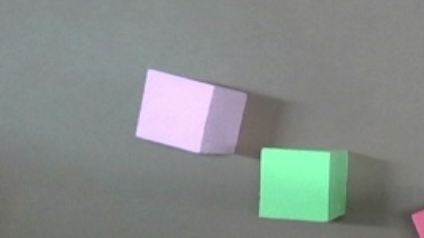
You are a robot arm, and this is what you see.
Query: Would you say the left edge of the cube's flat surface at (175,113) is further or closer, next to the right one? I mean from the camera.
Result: Further
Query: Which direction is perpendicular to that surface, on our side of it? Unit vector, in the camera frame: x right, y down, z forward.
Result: [-0.48, -0.06, -0.87]
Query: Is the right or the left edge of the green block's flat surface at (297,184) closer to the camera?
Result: Right
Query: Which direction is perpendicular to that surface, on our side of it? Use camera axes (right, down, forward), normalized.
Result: [-0.49, -0.05, -0.87]
